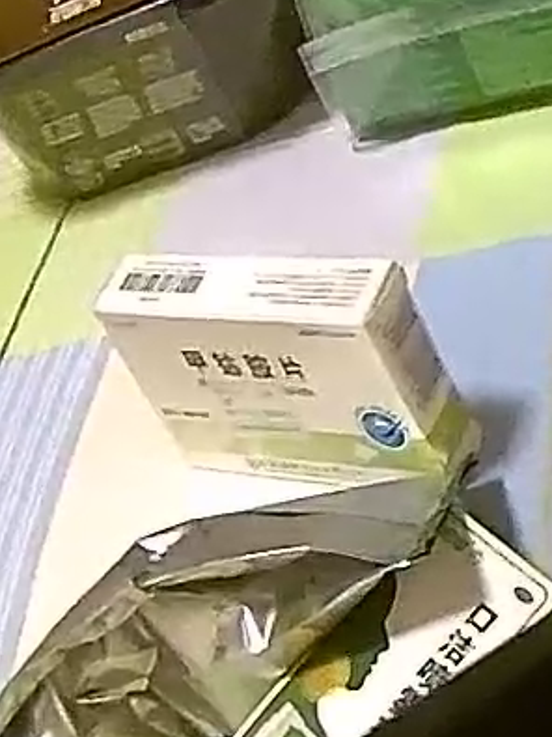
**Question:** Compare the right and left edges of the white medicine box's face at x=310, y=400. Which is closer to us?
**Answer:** the right edge

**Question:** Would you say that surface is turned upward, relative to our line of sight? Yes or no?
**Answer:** no

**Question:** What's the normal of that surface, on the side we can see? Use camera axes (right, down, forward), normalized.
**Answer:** (-0.46, 0.68, -0.56)

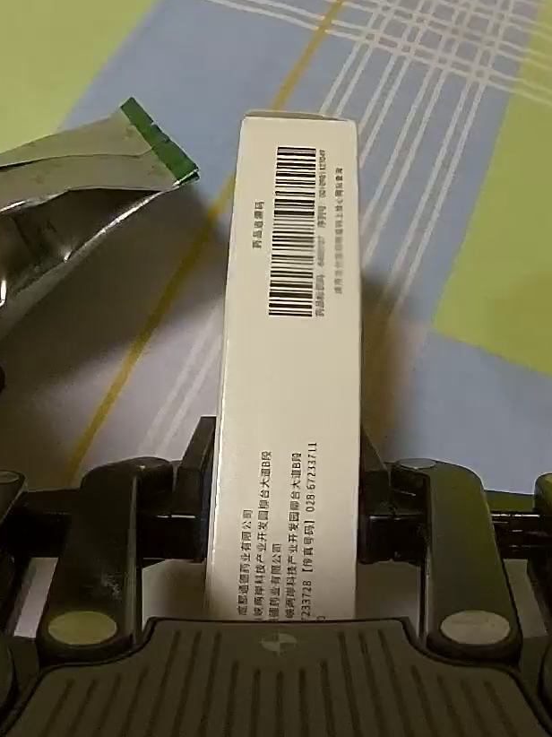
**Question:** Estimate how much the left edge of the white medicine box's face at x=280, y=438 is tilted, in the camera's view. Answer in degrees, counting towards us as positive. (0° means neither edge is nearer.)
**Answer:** 3

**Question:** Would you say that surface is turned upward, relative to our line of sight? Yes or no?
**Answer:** yes

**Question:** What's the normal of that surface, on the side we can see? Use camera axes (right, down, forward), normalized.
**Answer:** (0.04, -0.33, -0.94)

